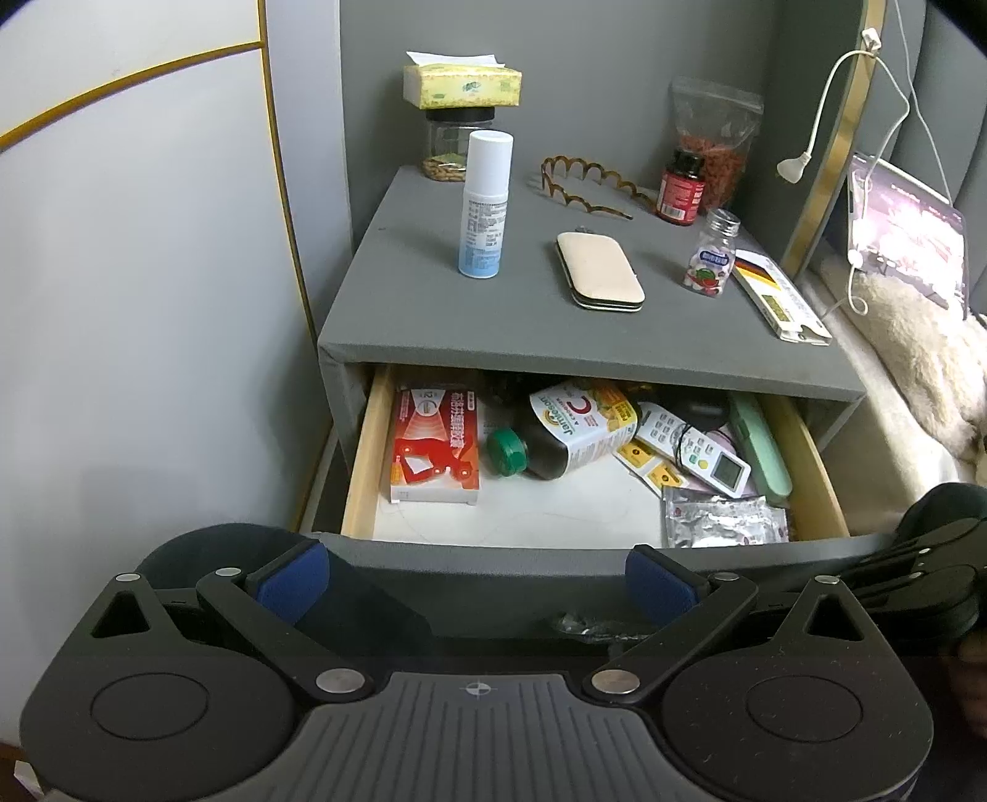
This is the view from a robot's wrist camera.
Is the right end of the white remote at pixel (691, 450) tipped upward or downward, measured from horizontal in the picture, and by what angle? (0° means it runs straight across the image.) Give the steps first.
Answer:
Ends: right (745, 489); left (635, 413)
Result: down by 35 deg
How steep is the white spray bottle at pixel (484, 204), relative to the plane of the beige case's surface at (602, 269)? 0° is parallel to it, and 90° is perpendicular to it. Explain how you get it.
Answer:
Ends: upper (492, 129); lower (477, 279)
Axis, lower to upper (right, down, forward): [0.10, -0.64, -0.76]
Other normal: [0.10, -0.63, -0.77]
Result: 90 deg
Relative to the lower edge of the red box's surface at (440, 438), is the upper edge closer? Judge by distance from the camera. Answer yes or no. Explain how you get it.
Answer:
Normal (right, down, forward): [0.15, -0.60, -0.79]
Result: no
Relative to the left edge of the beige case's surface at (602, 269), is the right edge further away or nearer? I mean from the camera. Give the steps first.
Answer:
Normal (right, down, forward): [0.10, -0.63, -0.77]
Result: further away
